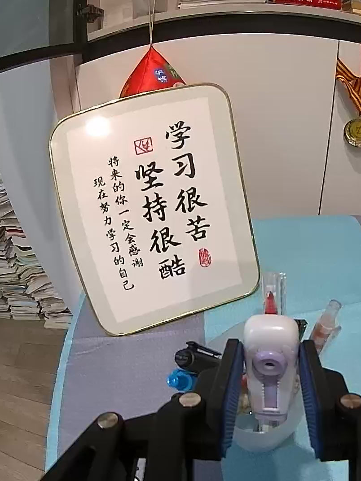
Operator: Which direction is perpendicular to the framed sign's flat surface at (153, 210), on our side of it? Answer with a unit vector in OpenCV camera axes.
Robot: [0.09, 0.16, -0.98]
